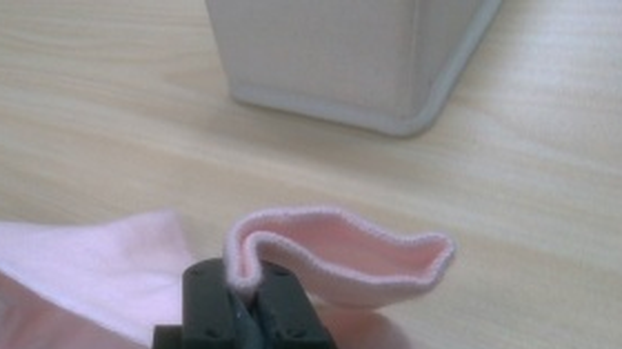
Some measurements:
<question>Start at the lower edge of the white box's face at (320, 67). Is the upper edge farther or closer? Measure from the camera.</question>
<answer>closer</answer>
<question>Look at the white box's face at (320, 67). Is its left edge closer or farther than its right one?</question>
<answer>farther</answer>
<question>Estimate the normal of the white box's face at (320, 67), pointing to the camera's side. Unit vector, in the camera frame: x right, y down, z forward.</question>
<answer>(-0.46, 0.69, -0.56)</answer>
